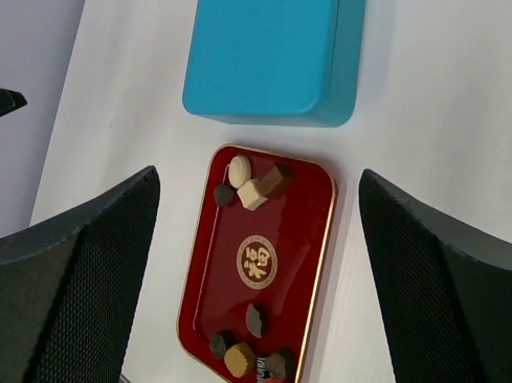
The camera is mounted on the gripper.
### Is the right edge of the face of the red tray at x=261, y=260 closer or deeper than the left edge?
closer

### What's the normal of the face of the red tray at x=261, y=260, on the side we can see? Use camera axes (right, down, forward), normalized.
x=-0.62, y=-0.07, z=-0.78

